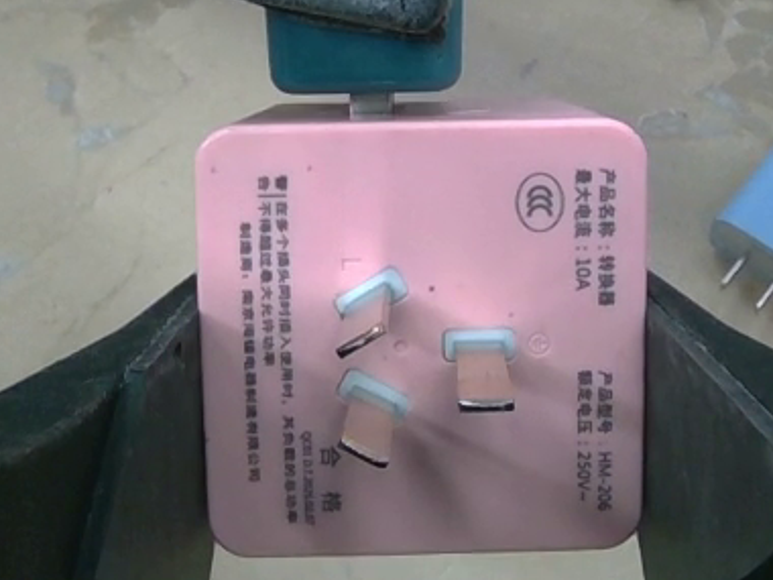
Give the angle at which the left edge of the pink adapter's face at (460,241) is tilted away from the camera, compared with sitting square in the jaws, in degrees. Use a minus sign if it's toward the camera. -1
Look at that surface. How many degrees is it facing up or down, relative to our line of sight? 7 degrees down
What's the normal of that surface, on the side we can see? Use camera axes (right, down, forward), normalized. (-0.04, 0.18, -0.98)
